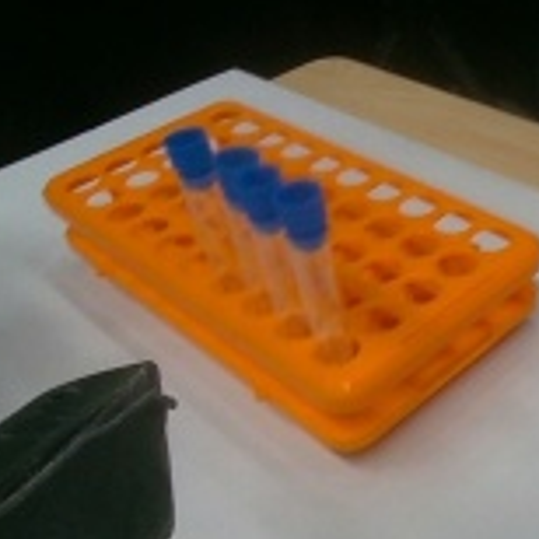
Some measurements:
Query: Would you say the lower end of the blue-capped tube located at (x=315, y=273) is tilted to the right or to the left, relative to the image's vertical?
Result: Right
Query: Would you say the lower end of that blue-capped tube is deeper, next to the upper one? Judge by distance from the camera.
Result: Yes
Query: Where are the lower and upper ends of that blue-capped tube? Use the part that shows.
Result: (x=334, y=363) and (x=295, y=180)
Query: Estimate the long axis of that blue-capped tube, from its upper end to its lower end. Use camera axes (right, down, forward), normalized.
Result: [0.19, 0.78, 0.60]
